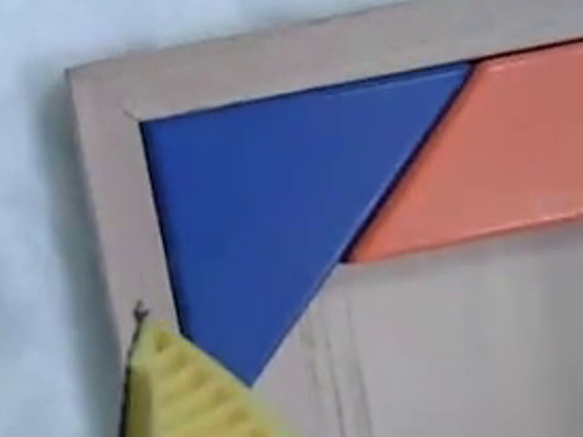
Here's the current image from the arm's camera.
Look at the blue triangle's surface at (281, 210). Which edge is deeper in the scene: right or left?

right

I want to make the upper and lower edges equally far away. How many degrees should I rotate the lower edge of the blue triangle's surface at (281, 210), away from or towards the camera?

0 degrees

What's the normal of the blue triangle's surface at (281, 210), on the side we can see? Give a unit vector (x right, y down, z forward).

x=0.26, y=0.01, z=-0.97

